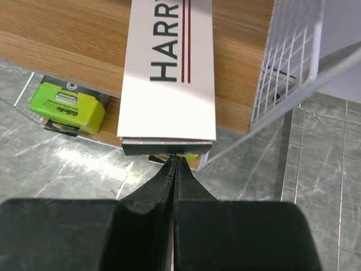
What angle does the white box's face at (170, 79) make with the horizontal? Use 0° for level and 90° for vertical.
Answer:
3 degrees.
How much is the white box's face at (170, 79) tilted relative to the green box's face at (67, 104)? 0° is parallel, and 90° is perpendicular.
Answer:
3 degrees.
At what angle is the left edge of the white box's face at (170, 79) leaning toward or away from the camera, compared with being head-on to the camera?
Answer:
2 degrees toward.
